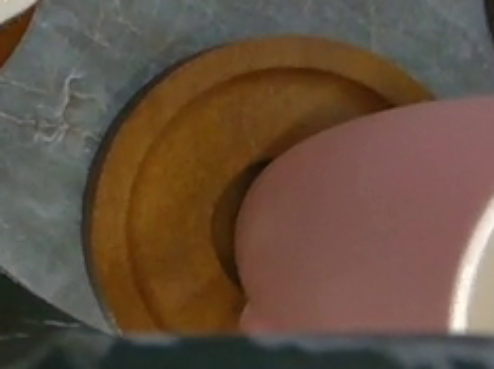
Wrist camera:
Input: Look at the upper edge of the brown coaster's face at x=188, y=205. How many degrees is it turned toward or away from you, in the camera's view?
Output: Toward by 7°.
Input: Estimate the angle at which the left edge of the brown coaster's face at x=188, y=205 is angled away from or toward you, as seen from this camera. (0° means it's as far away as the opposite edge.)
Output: Toward by 24°.
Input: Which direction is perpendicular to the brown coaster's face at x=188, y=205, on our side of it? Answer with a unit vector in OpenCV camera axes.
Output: x=0.46, y=0.09, z=-0.88
